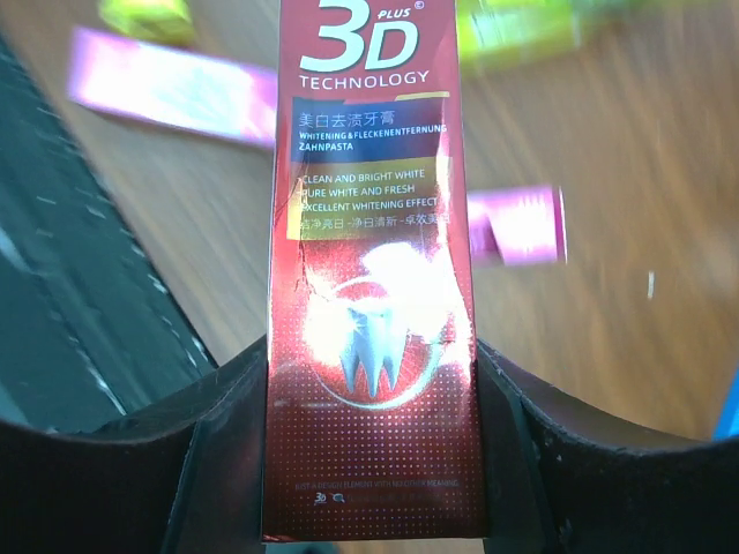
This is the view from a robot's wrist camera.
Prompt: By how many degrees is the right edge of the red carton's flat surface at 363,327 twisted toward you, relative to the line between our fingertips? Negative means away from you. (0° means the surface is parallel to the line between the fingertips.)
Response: 1

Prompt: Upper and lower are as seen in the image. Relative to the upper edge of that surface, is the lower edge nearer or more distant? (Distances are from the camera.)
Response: Nearer

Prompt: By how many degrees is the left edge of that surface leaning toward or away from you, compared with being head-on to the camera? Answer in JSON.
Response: {"direction": "away", "degrees": 3}

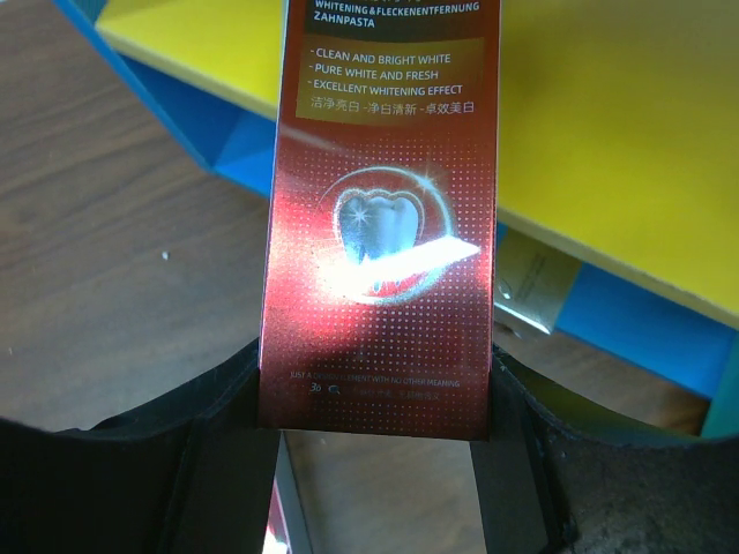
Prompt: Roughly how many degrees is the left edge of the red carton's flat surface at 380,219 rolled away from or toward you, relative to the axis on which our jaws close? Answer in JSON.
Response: {"direction": "away", "degrees": 2}

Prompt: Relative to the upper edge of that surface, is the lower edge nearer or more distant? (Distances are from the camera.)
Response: Nearer

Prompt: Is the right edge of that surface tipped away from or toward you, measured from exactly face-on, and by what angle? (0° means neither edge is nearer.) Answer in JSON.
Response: {"direction": "toward", "degrees": 2}

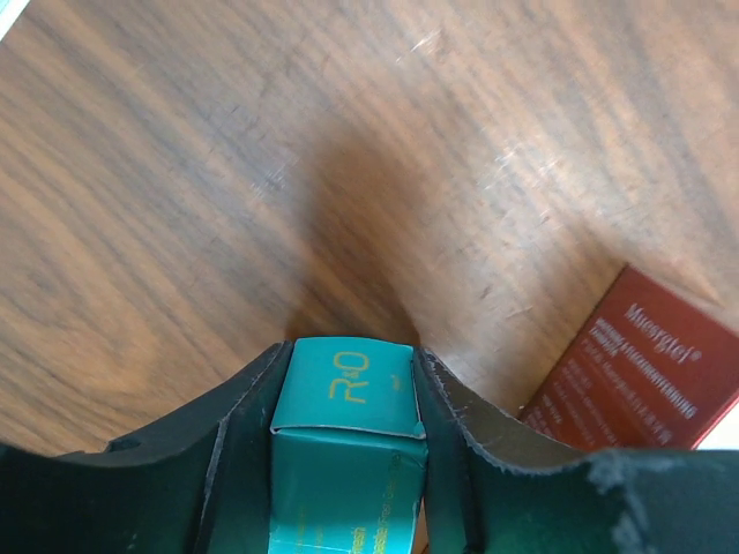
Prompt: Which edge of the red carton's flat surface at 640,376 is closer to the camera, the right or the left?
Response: The right edge

